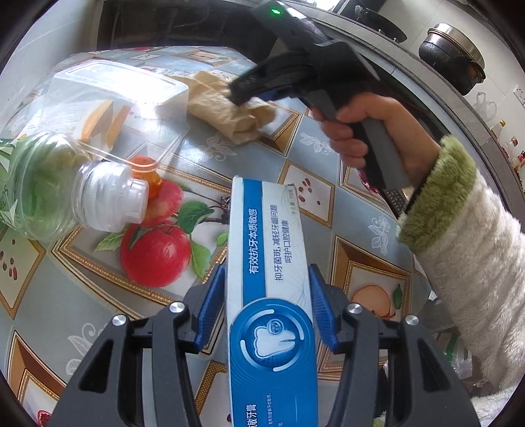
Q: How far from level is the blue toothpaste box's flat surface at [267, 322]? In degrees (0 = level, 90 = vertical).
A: 10°.
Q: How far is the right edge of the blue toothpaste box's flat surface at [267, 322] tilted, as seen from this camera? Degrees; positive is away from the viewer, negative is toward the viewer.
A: 13
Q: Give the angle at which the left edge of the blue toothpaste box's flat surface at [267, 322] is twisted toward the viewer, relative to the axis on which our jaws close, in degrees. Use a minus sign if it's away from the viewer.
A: 11
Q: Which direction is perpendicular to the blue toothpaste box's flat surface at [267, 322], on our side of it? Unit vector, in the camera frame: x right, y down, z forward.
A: [0.21, -0.59, -0.78]
